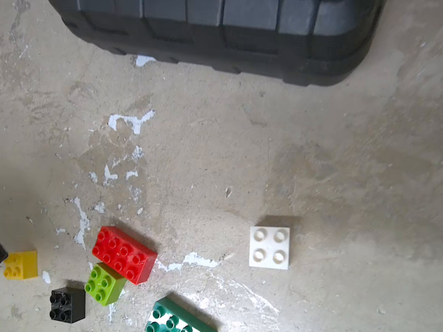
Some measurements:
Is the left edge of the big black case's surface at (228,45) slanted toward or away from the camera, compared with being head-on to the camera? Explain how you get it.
Normal (right, down, forward): (-0.37, 0.87, -0.34)
Result: away
